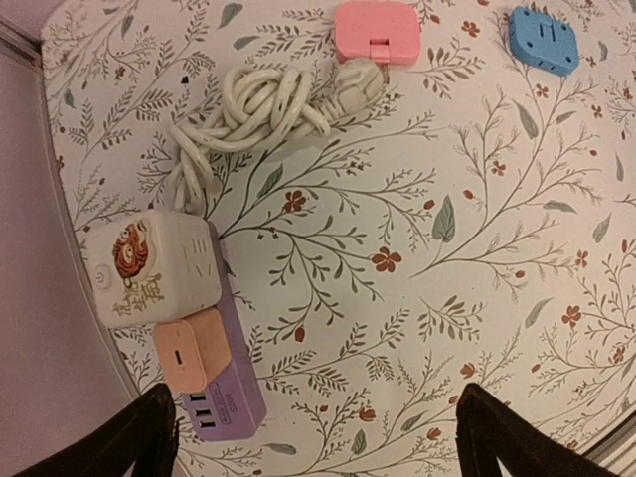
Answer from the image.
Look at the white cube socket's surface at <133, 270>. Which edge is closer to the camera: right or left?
the right edge

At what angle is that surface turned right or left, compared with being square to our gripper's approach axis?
left by 7°

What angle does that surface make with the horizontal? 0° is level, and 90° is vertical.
1°

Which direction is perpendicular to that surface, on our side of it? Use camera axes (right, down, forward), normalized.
(-0.10, -0.02, -0.99)

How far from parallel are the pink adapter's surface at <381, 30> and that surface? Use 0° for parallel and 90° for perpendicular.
1°

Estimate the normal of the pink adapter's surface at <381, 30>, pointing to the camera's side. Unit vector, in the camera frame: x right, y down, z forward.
(-0.09, -0.02, -1.00)

